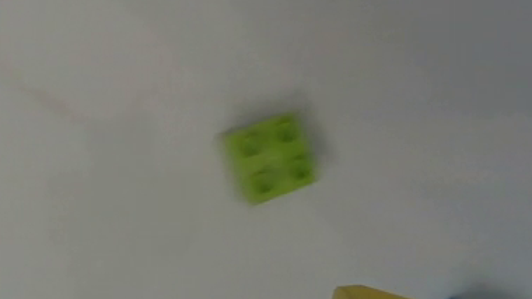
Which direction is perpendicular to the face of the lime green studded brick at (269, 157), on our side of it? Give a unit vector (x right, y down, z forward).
[0.19, -0.02, -0.98]
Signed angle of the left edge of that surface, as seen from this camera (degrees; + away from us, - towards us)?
-11
